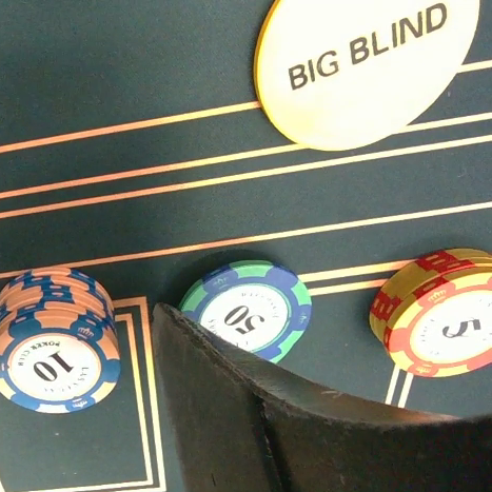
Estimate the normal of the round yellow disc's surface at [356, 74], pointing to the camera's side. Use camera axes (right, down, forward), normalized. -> (0.31, 0.50, -0.81)
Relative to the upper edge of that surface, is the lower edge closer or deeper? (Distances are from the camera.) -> Deeper
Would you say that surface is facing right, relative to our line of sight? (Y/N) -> Y
